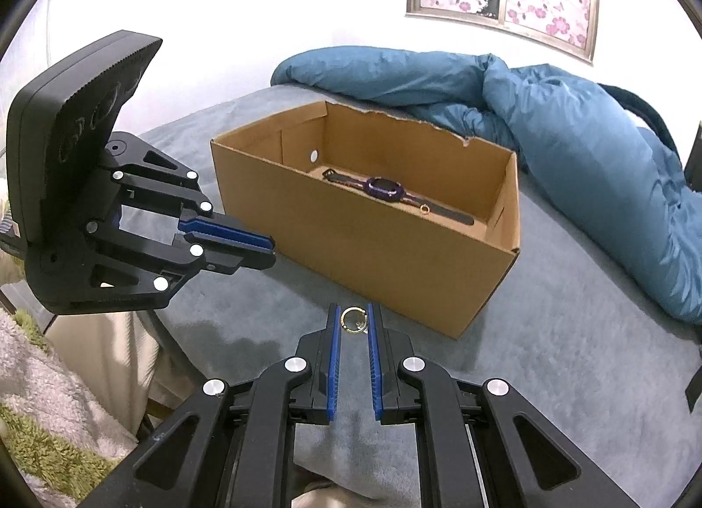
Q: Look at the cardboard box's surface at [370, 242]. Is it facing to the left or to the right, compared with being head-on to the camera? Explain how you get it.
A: Normal (right, down, forward): [-0.51, 0.61, -0.60]
Result: To the left
